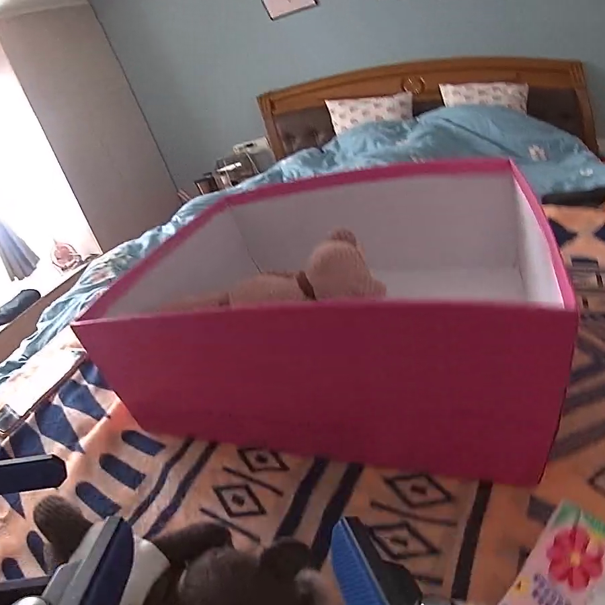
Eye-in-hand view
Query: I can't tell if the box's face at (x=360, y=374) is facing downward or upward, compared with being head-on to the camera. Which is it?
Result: downward
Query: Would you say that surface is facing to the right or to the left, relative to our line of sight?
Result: to the left
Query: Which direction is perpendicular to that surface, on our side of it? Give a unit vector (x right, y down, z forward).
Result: x=-0.34, y=0.54, z=-0.77
